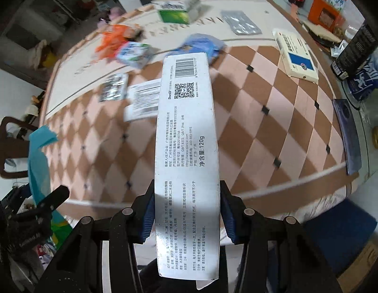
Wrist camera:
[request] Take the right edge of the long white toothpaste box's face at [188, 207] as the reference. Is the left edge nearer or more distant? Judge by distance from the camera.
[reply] more distant
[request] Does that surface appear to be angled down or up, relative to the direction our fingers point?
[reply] up
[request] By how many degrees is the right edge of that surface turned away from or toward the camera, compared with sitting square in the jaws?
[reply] 8° toward the camera
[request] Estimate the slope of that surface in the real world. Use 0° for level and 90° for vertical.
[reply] 10°
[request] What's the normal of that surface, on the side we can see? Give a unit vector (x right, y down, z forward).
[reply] [-0.14, -0.29, -0.95]
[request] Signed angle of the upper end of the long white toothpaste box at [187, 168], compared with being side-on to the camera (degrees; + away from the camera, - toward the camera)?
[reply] 14
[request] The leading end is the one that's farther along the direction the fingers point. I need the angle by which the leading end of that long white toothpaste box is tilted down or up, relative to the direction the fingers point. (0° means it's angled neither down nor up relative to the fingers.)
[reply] 60° up
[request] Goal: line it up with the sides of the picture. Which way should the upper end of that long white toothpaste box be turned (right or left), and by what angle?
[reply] turn it 1° right
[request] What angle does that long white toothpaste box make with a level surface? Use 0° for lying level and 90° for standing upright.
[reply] 7°
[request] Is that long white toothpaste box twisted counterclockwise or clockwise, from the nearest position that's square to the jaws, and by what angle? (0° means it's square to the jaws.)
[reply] 2° counterclockwise
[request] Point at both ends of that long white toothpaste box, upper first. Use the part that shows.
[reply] [185, 52] and [190, 281]
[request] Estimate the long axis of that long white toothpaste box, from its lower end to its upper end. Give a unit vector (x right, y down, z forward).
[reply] [-0.03, -0.96, 0.26]
